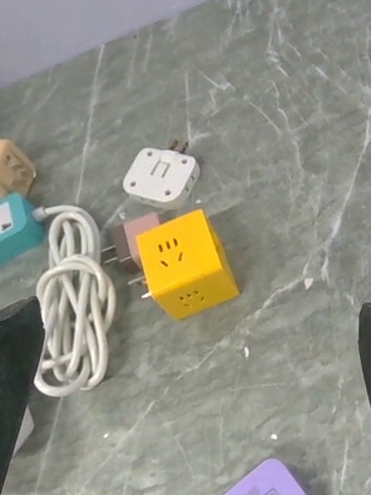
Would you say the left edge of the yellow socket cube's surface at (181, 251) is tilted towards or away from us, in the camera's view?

Away

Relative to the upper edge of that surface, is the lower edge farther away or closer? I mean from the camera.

Closer

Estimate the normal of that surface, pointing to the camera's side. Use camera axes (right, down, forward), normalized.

(-0.29, -0.41, -0.86)

